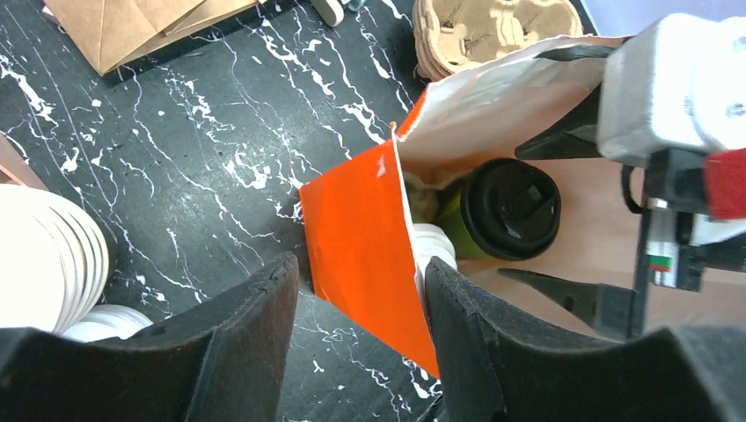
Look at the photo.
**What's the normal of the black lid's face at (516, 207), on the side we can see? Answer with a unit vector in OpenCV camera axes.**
(0.06, -0.04, -1.00)

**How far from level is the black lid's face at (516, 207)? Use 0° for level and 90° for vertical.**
20°

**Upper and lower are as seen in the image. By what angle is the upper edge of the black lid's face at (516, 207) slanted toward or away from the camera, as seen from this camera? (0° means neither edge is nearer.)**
away by 3°

